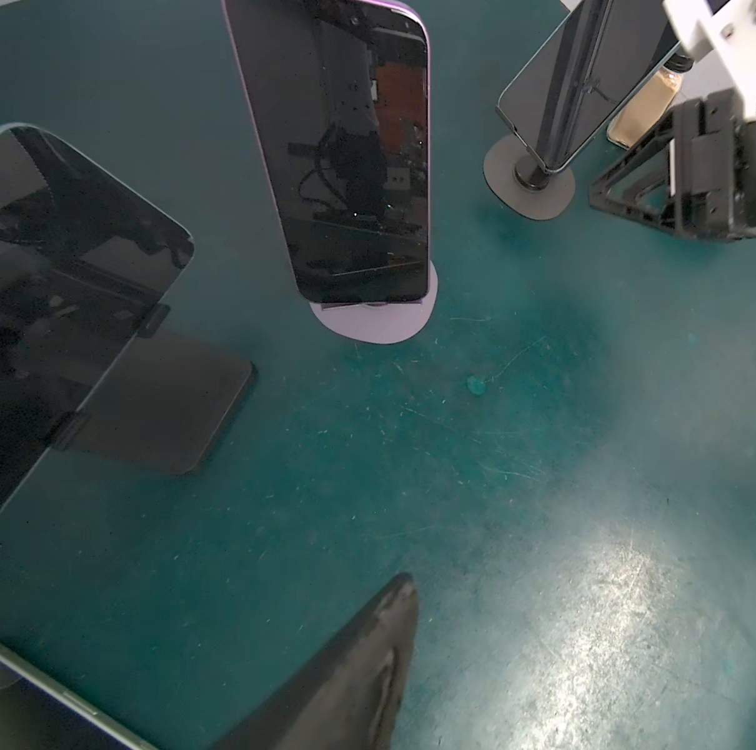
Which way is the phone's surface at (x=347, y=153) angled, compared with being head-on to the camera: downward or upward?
Downward

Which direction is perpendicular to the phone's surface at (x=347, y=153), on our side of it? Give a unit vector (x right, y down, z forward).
x=0.03, y=0.76, z=-0.65

